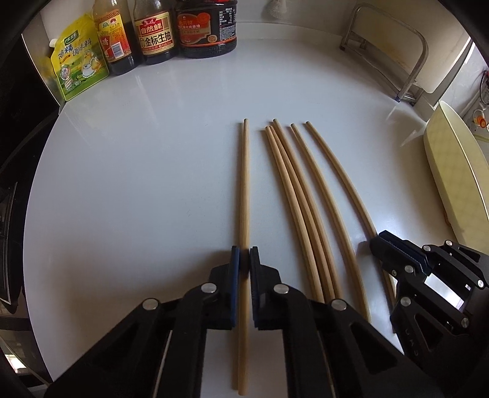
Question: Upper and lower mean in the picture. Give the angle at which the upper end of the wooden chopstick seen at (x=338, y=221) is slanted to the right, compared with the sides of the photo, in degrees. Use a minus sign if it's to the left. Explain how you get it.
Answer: Ends: upper (x=291, y=124); lower (x=366, y=323)
Result: -21

